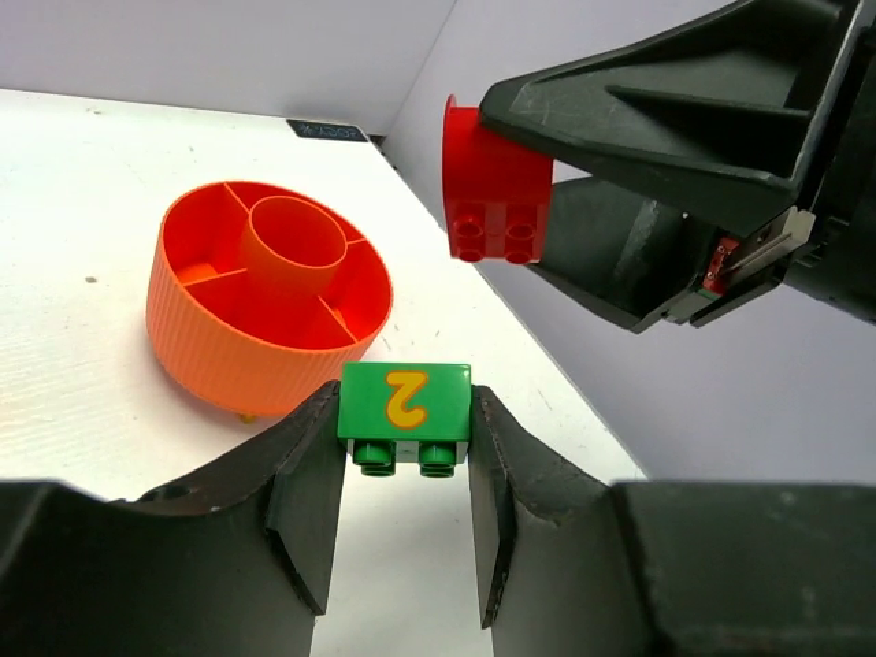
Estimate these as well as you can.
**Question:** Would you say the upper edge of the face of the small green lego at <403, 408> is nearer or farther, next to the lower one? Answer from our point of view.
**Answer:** farther

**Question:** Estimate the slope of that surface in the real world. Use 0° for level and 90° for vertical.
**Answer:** 37°

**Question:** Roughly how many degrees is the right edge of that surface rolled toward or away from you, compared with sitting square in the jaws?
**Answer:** toward me by 2°

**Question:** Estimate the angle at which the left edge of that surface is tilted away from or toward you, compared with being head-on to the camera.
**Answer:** away from me by 6°

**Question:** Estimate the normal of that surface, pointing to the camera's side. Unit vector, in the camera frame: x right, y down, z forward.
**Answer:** (-0.03, -0.42, -0.91)

